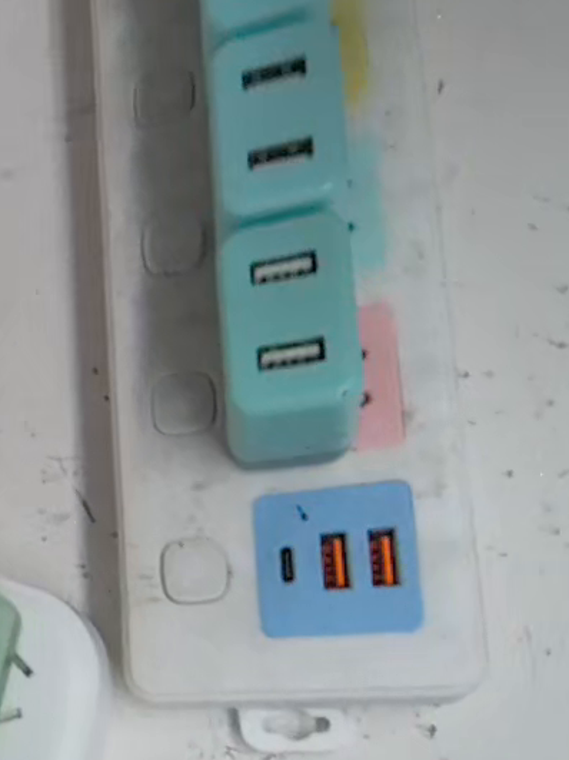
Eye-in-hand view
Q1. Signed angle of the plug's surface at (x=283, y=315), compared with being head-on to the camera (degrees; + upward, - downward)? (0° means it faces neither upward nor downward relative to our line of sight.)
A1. 23

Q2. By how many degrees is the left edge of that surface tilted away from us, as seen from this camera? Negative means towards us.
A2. -1

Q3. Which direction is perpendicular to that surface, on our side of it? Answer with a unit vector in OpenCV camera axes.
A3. x=0.02, y=-0.34, z=-0.94

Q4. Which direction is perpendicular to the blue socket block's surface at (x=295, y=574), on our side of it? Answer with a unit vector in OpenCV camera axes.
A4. x=-0.01, y=-0.33, z=-0.94

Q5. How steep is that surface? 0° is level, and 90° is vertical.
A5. 1°

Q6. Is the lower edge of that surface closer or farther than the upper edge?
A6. closer

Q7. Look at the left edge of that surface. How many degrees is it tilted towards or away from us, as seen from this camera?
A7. 1° towards

